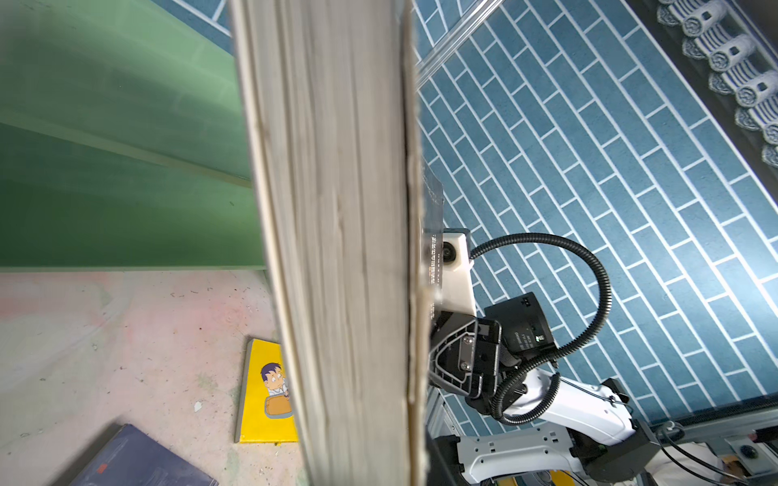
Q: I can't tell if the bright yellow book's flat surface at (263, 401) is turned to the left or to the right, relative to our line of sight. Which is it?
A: right
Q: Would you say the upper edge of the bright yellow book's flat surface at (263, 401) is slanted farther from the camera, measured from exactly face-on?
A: yes
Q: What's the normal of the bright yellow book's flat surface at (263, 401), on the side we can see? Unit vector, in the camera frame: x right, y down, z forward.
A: x=0.78, y=-0.50, z=-0.37
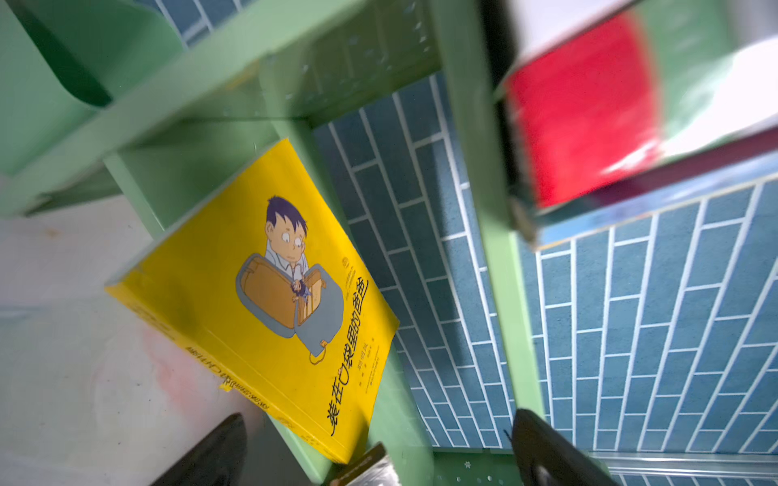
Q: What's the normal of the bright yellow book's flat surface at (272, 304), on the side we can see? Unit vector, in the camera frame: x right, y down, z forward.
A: x=0.91, y=-0.20, z=-0.36
